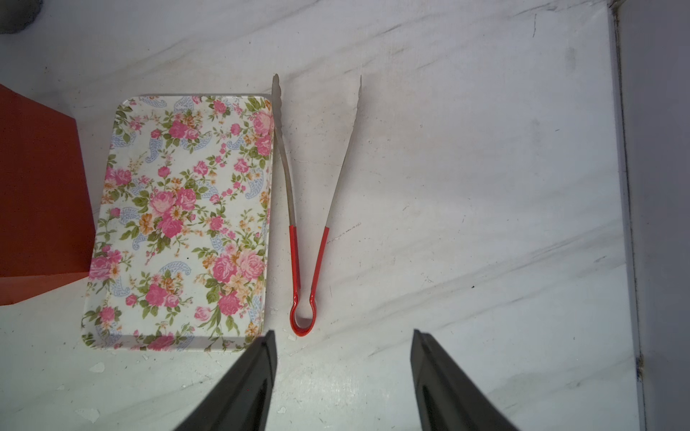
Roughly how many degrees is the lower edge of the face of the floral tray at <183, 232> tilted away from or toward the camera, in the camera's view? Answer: toward the camera by 7°
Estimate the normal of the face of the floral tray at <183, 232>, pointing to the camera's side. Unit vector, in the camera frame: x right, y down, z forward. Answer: (0.00, -0.15, -0.99)
